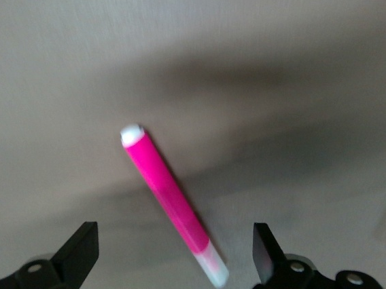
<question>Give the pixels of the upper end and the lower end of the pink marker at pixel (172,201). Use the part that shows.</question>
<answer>(127,126) and (224,285)</answer>
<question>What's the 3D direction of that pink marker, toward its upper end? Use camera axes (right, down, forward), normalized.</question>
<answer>(-0.42, -0.82, -0.40)</answer>
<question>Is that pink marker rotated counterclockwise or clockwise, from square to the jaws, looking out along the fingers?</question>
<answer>counterclockwise</answer>
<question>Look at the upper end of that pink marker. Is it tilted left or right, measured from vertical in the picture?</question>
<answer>left</answer>
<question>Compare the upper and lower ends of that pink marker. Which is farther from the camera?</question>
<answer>lower</answer>
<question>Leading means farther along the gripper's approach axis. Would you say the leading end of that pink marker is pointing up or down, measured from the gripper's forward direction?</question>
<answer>down</answer>
